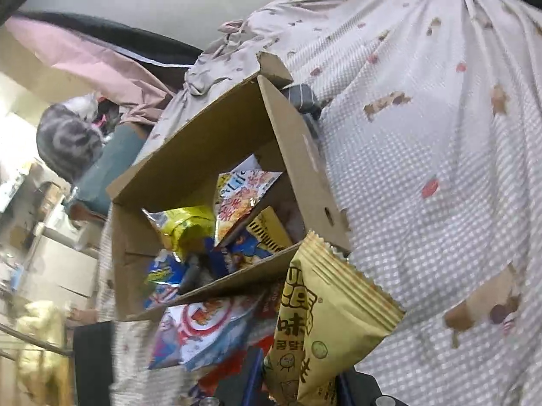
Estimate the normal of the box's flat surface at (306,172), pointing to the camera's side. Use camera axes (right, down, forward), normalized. (0.81, -0.42, -0.42)
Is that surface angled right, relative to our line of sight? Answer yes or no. yes
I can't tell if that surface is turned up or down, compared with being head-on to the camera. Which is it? up
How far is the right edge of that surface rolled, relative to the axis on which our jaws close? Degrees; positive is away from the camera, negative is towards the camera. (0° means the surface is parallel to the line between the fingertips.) 58
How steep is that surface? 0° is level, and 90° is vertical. 88 degrees
